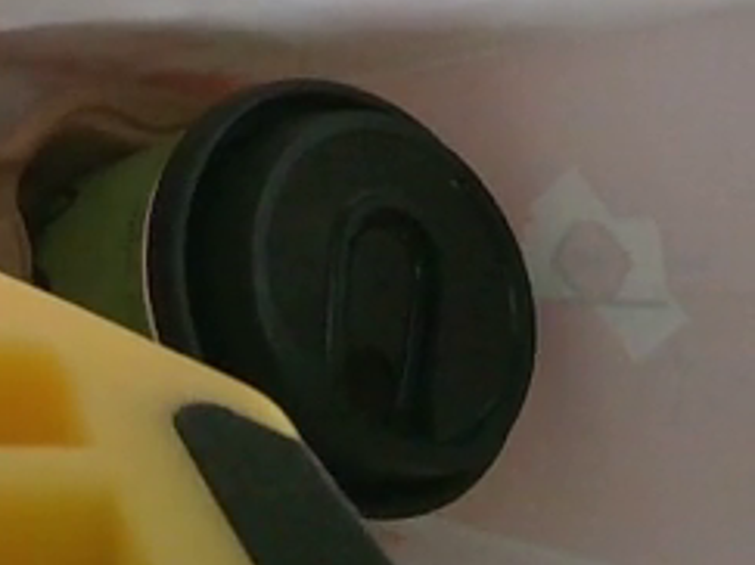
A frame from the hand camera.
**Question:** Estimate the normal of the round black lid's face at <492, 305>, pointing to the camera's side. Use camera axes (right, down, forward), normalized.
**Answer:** x=0.51, y=-0.01, z=-0.86

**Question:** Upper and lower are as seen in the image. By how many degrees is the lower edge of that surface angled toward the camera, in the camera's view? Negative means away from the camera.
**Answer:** 1

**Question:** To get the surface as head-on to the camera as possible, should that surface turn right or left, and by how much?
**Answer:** turn it left by 34°

